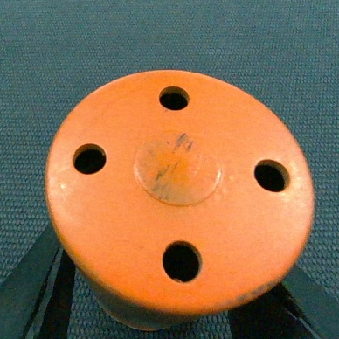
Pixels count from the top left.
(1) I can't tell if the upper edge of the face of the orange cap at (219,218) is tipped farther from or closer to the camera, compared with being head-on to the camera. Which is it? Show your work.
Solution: Normal (right, down, forward): x=0.14, y=-0.28, z=-0.95
Result: farther
